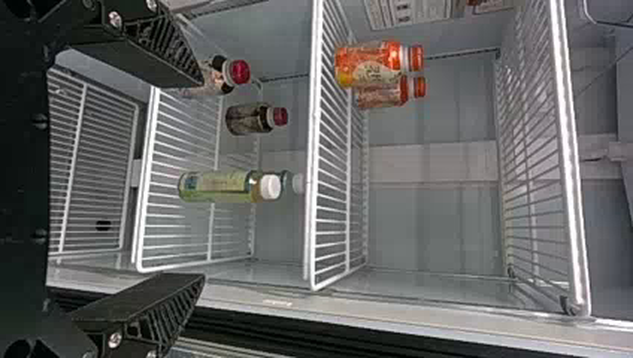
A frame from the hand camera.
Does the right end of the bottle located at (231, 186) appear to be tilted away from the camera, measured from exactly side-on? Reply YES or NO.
NO

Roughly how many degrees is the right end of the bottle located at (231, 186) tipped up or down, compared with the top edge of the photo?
1 deg down.

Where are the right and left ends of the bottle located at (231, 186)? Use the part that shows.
(279, 187) and (178, 186)

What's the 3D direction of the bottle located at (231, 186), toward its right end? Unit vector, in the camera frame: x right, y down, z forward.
(0.96, 0.01, -0.27)

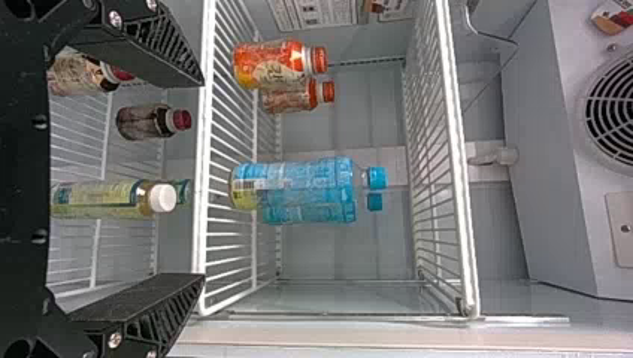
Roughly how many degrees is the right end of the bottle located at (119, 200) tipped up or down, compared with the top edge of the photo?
2 deg up.

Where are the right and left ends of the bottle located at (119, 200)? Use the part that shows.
(176, 198) and (51, 202)

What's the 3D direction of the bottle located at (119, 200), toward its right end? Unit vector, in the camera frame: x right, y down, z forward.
(1.00, -0.04, -0.05)

